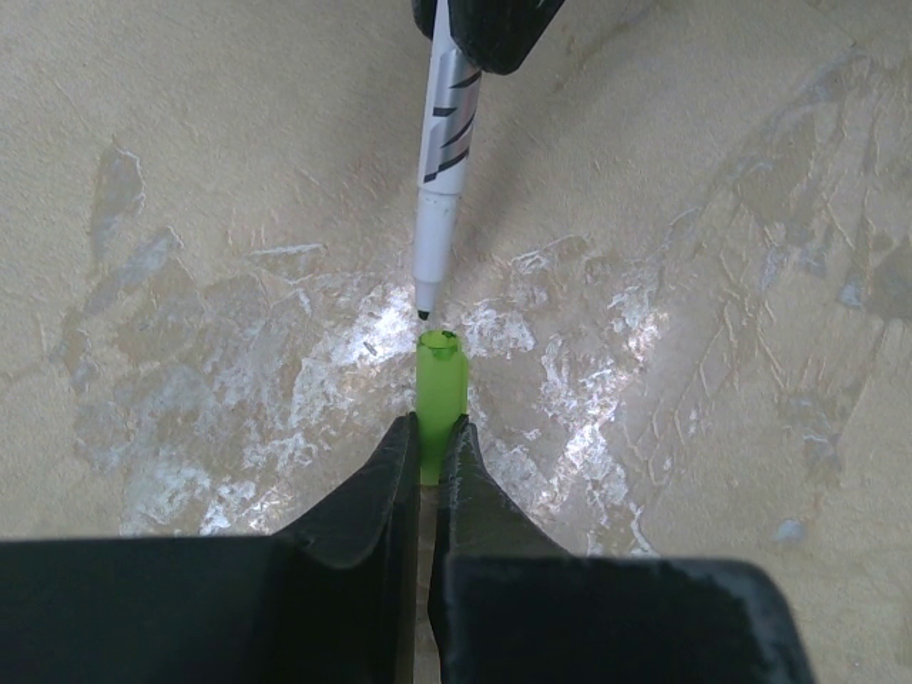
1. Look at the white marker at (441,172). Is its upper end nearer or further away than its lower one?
nearer
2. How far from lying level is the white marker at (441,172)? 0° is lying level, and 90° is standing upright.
41 deg
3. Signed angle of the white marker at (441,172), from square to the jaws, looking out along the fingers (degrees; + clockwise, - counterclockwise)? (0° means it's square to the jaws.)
7
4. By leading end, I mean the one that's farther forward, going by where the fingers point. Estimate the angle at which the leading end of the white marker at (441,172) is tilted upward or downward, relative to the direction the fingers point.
75 deg up
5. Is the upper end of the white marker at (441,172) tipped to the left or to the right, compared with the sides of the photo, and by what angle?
7 deg right
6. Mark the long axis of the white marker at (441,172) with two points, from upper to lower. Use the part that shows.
(461,2) and (424,319)
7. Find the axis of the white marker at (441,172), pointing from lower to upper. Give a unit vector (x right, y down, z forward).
(0.13, -0.83, -0.54)
